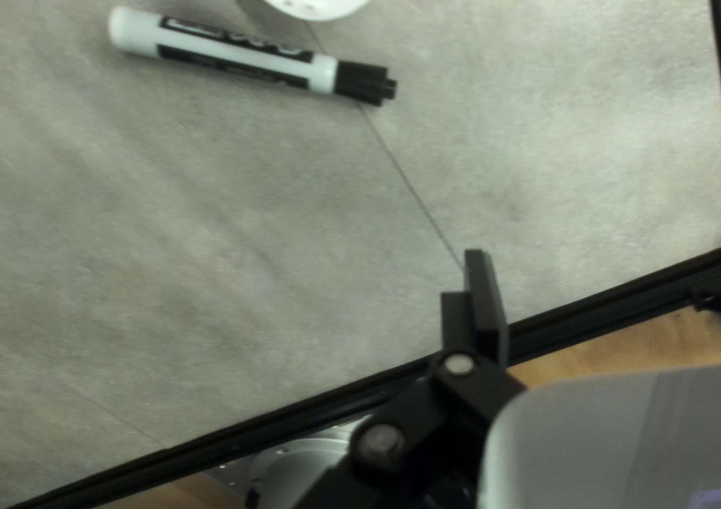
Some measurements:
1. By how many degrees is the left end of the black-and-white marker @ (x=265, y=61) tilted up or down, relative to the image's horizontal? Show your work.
Ends: left (x=108, y=25); right (x=395, y=91)
Result: 13 degrees up
